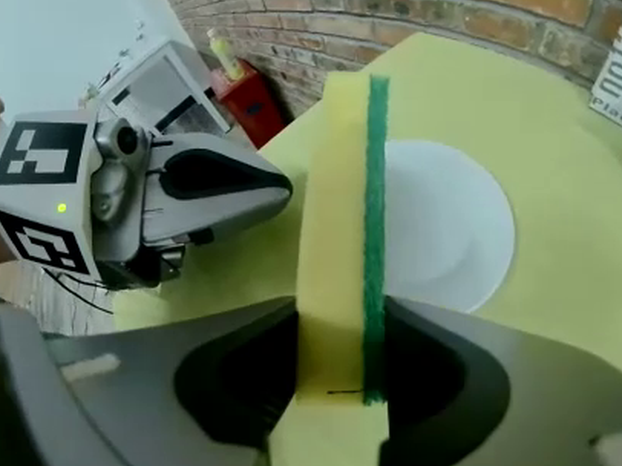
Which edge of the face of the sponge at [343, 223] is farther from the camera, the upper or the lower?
Upper
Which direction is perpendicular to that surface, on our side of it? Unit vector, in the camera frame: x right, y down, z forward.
[-0.19, -0.21, -0.96]
